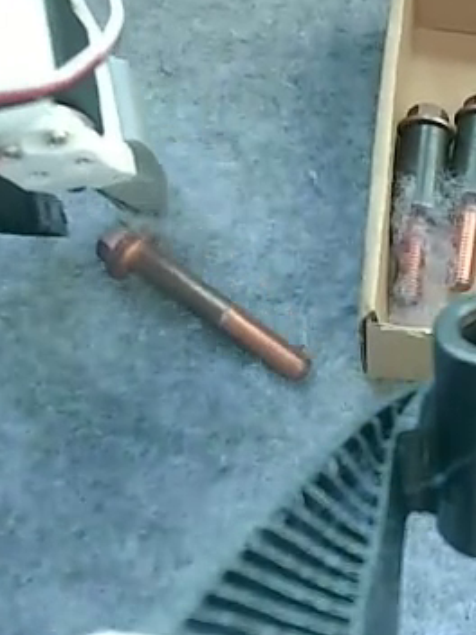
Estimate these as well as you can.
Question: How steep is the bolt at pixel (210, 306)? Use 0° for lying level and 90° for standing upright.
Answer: 3°

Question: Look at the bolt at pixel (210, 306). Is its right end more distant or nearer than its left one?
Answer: nearer

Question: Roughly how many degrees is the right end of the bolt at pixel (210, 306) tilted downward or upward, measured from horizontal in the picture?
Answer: downward by 35°

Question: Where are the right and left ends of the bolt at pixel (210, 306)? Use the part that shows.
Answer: (307, 374) and (105, 233)

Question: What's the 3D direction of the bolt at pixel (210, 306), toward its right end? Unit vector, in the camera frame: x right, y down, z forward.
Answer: [0.76, 0.58, -0.29]

